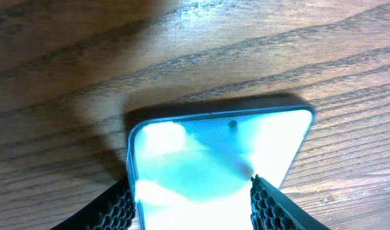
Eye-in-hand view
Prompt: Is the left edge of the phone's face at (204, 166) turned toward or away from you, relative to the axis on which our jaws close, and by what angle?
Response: Toward by 13 deg

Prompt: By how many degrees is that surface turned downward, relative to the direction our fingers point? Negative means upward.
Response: 8

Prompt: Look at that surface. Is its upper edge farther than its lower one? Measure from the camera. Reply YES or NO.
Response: NO

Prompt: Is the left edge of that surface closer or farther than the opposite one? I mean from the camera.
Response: Closer

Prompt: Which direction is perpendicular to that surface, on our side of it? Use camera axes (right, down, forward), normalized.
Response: (0.26, 0.55, -0.80)

